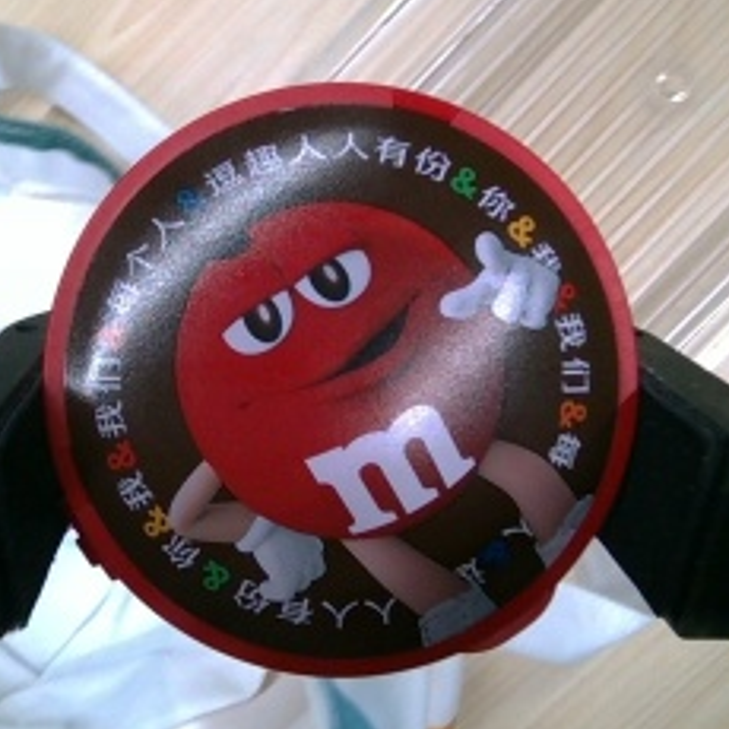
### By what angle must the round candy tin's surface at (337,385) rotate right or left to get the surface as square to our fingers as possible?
Turn it right by 1 degree.

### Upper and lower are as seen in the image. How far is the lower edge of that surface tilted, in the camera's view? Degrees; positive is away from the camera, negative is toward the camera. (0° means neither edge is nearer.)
7

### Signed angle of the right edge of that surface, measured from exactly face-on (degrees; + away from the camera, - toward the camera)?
4

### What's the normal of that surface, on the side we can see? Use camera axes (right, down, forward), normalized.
[0.11, 0.09, -0.99]

